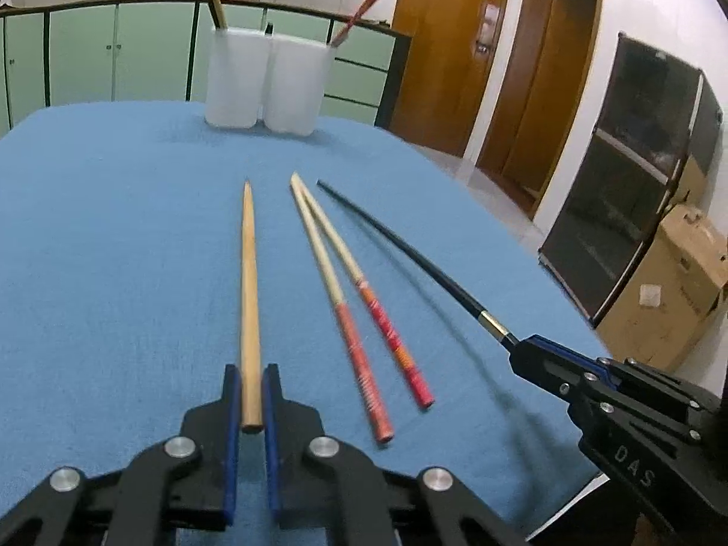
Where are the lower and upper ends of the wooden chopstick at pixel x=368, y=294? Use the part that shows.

x=428, y=407 and x=300, y=184

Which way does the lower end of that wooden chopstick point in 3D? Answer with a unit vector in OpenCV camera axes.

[0.40, 0.64, -0.66]

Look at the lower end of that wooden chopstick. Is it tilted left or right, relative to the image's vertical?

Right.

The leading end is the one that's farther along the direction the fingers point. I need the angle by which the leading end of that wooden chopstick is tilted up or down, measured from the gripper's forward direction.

27° up.

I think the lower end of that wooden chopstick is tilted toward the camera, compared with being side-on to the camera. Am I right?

Yes.

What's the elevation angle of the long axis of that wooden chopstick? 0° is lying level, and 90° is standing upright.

0°.

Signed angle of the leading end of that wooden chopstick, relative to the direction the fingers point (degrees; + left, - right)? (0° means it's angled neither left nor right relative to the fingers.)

11

